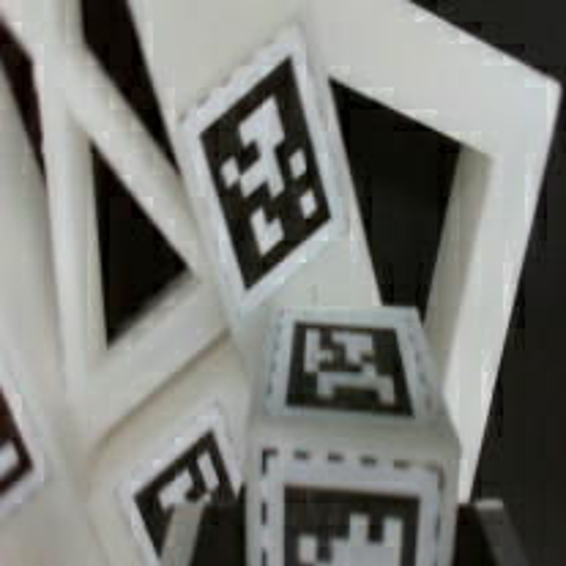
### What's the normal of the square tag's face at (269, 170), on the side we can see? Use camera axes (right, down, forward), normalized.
[-0.02, 0.26, -0.96]

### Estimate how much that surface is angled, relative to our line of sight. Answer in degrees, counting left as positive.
3

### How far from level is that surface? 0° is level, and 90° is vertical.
1°.

